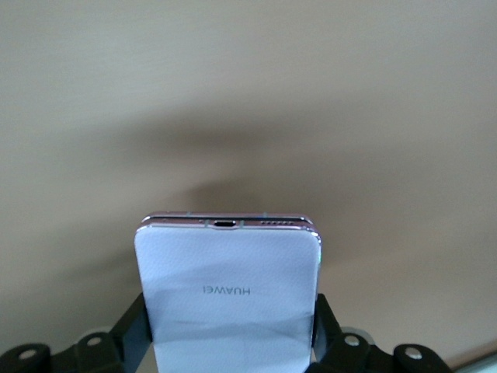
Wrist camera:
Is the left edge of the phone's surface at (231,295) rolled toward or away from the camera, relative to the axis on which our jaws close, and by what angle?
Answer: 2° away from the camera
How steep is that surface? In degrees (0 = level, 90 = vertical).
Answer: 15°
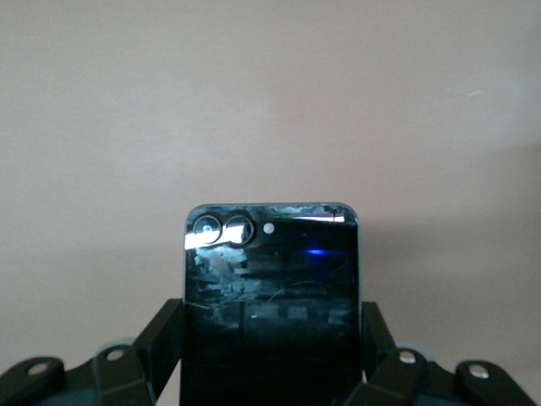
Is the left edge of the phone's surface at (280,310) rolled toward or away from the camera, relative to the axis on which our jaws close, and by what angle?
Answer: 1° away from the camera
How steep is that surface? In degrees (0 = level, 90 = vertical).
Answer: 9°
